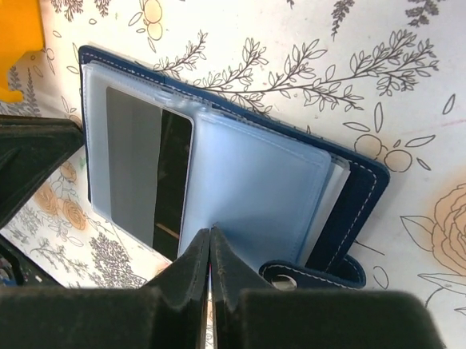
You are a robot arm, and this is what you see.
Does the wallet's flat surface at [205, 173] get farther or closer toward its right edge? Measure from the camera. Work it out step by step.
Normal (right, down, forward): [-0.50, 0.33, -0.80]
Result: Closer.
